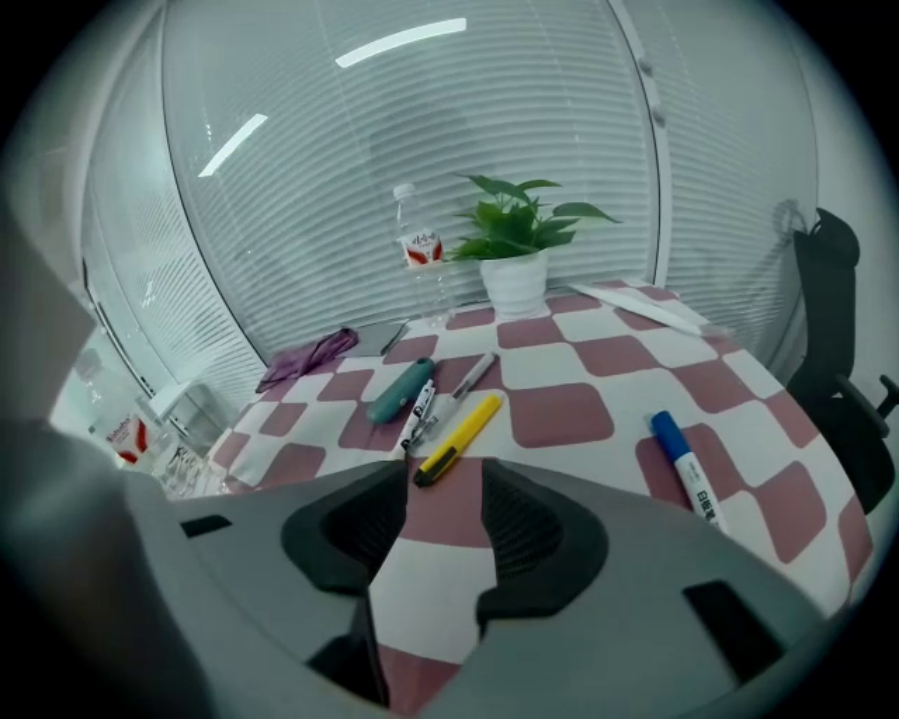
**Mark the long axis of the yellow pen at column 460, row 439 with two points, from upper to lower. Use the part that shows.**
column 498, row 394 and column 417, row 485

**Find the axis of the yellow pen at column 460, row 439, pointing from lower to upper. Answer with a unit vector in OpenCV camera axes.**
[0.65, -0.54, 0.53]

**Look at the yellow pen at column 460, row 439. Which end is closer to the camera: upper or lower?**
The lower end

